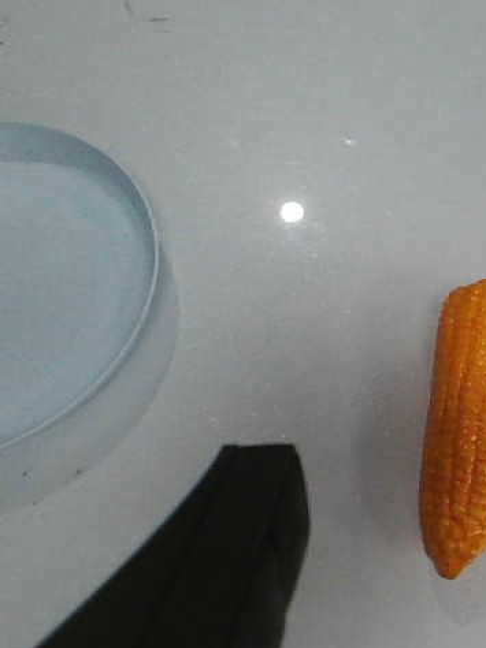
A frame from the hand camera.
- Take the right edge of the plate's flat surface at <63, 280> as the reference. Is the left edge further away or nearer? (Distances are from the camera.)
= Further away
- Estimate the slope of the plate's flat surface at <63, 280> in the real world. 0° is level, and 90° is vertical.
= 0°
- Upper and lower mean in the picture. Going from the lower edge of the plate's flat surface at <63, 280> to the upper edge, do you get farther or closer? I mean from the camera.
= Farther
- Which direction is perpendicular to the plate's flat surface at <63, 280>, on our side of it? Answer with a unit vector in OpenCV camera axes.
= (-0.19, -0.37, -0.91)
